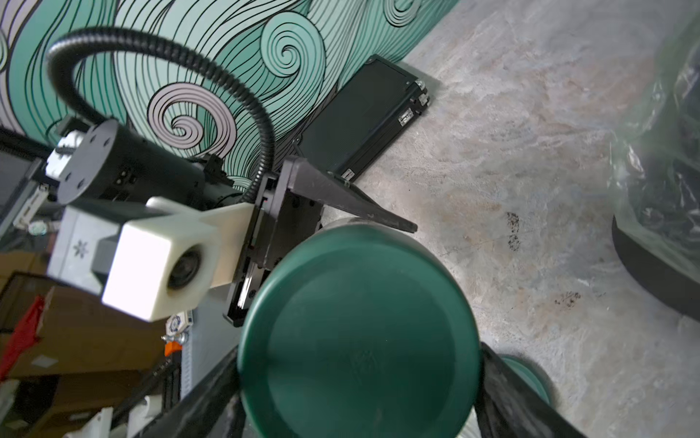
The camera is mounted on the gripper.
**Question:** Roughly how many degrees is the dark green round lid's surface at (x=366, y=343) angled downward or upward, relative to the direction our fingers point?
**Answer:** up by 22 degrees

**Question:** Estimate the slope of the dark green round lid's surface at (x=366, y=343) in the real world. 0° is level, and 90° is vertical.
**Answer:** 41 degrees

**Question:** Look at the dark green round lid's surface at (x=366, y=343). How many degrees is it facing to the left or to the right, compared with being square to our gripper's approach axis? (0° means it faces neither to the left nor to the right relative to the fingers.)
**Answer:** 0 degrees

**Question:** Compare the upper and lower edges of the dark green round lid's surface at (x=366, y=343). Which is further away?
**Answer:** lower

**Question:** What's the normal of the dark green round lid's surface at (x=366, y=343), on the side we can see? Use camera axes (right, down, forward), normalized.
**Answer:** [-0.04, 0.08, -1.00]

